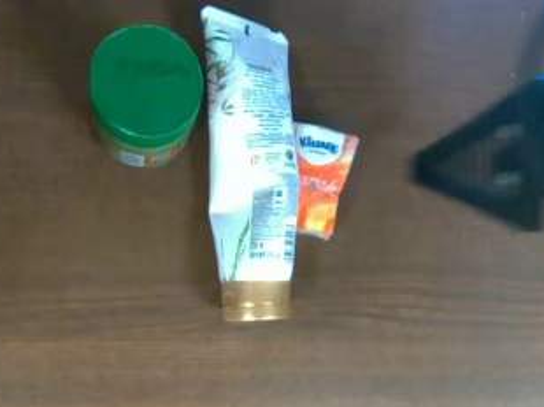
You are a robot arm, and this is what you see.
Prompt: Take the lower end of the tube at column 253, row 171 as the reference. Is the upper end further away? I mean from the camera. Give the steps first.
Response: Ends: upper column 248, row 4; lower column 257, row 319
Axis, lower to upper (right, down, forward): (-0.04, -0.98, 0.22)
Result: yes

